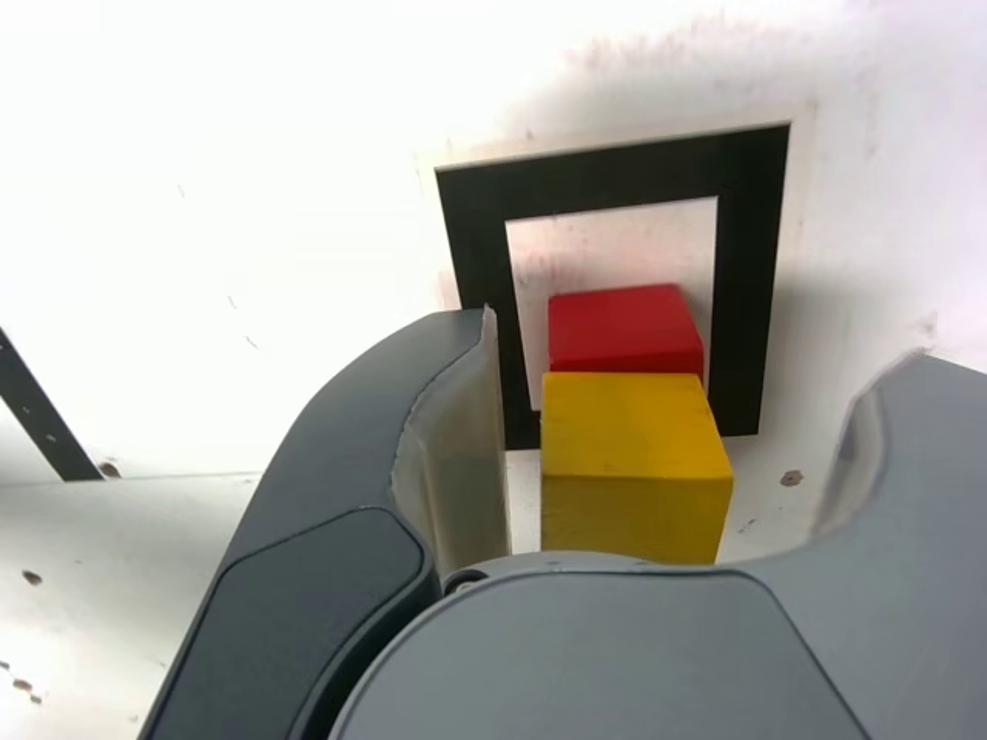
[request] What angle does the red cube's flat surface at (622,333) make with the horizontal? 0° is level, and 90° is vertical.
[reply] 88 deg
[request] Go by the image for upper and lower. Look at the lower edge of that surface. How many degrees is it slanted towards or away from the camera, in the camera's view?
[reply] 59 deg towards
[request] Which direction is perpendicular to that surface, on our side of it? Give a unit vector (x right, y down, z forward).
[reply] (-0.15, -0.82, -0.55)
